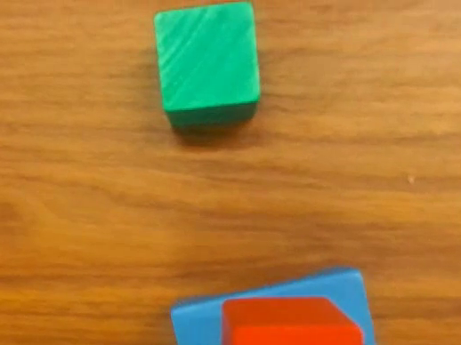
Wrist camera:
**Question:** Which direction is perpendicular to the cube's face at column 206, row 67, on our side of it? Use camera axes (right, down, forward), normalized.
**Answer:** (-0.03, 0.03, -1.00)

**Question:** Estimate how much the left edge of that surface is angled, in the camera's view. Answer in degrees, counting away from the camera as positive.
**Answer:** 4

